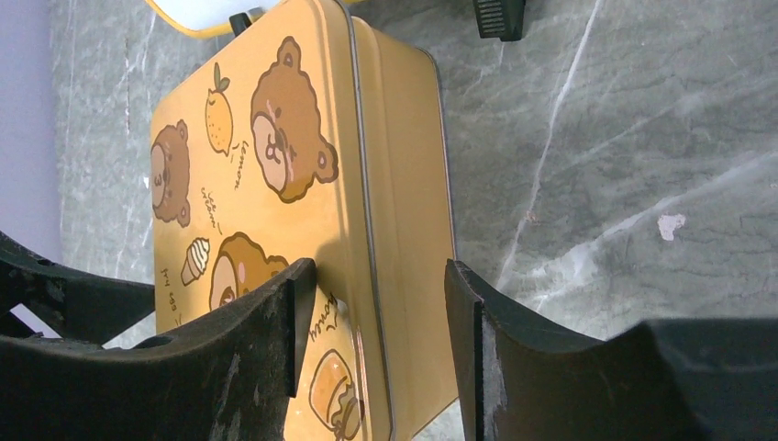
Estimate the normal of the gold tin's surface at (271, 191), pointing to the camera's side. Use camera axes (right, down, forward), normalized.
(-0.64, 0.07, -0.76)
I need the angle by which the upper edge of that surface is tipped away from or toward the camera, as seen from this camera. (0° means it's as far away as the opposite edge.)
Toward by 3 degrees.
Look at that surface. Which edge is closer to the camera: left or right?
Right.
